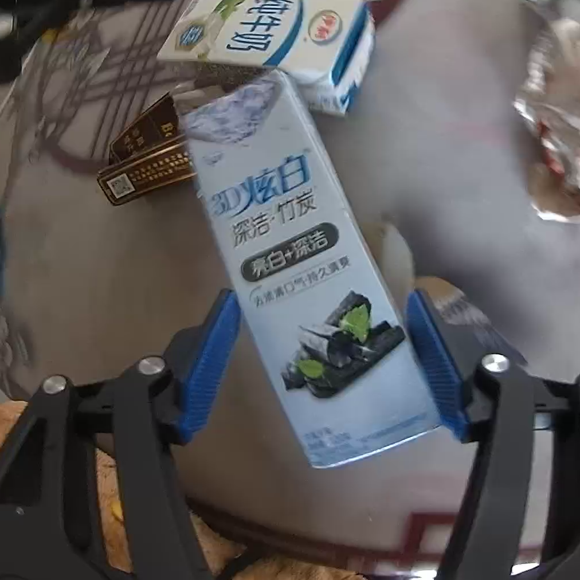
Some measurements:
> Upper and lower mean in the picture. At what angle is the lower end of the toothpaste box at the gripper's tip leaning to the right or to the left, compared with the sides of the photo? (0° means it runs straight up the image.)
21 deg to the right
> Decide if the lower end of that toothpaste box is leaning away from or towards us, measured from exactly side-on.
towards us
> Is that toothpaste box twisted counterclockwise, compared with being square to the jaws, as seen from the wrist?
yes
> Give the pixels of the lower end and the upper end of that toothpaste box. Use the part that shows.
column 376, row 454 and column 231, row 85
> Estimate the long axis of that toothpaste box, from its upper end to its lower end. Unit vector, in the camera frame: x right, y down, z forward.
(0.35, 0.93, -0.11)
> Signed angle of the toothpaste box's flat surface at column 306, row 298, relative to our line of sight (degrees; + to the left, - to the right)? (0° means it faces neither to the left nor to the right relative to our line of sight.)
13
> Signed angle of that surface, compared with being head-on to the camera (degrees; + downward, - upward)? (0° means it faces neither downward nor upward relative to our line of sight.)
1
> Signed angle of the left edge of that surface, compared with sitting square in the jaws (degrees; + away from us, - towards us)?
10
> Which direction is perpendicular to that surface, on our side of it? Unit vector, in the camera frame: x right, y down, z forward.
(-0.27, -0.01, -0.96)
